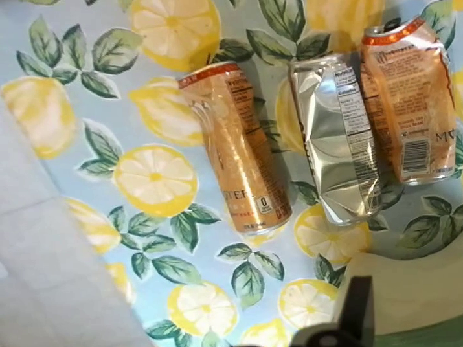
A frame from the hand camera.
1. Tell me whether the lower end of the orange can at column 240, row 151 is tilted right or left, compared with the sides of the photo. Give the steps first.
Ends: lower column 265, row 231; upper column 212, row 64
Result: Right
